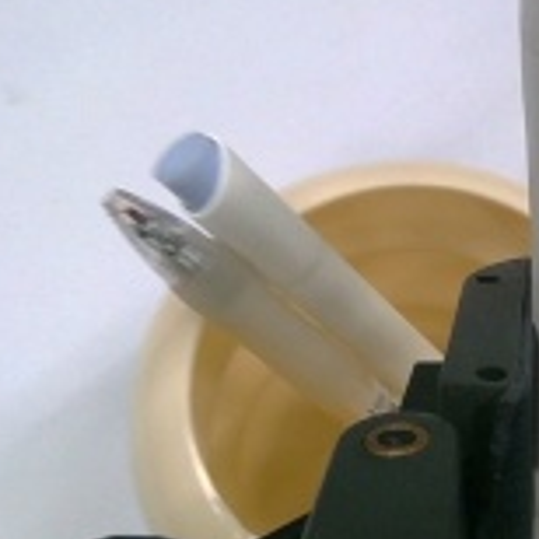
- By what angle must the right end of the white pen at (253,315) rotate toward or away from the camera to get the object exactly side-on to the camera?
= Turn it 33 deg toward the camera
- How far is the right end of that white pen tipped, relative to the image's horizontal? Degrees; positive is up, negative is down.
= -39
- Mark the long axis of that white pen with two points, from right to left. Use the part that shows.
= (383,420) and (108,196)
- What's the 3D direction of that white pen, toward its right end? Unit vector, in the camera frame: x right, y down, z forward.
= [0.63, 0.60, 0.50]
